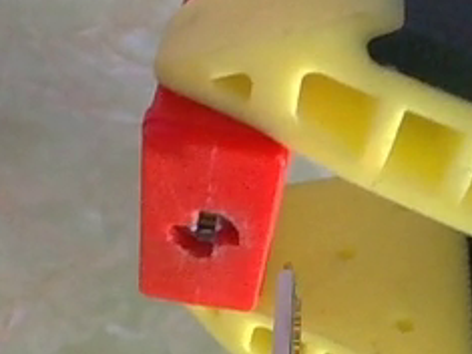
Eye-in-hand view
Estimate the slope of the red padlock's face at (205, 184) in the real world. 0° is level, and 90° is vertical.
80 deg
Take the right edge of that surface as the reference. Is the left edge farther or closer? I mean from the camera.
Farther
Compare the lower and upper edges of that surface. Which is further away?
Lower
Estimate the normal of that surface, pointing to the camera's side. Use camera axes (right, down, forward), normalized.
x=-0.18, y=0.66, z=-0.73
